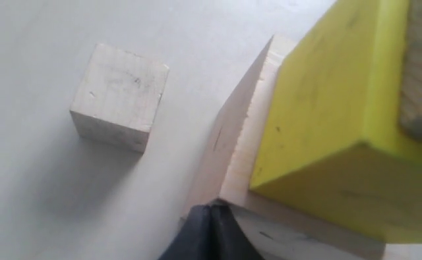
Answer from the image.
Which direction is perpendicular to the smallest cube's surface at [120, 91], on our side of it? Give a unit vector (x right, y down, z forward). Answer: [0.25, -0.33, -0.91]
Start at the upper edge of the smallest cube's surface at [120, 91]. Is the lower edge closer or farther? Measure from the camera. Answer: closer
